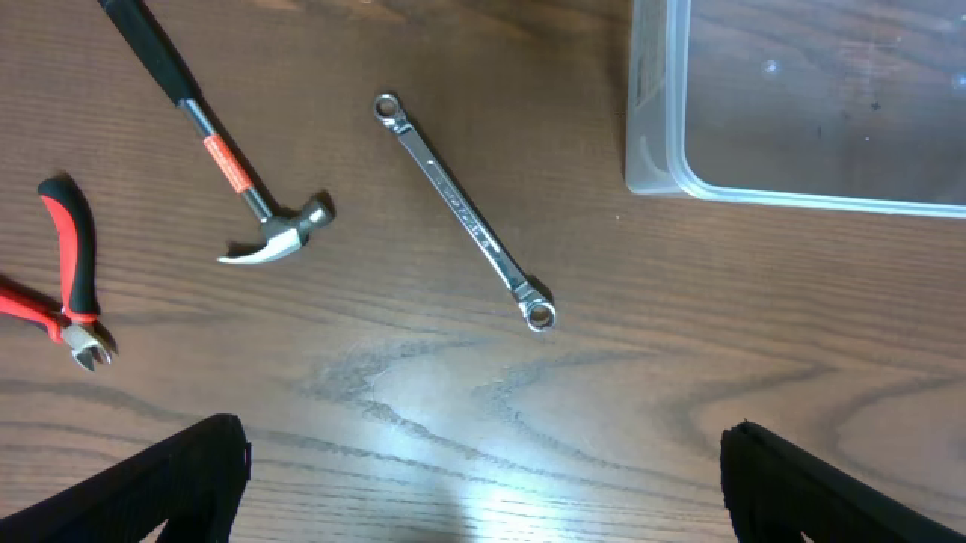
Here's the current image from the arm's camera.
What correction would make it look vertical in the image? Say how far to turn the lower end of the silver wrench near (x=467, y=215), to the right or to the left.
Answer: turn it 37° to the left
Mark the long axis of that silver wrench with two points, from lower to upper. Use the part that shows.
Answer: (x=551, y=327) and (x=378, y=96)
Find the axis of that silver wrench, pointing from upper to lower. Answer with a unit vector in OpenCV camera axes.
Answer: (0.60, 0.80, 0.07)
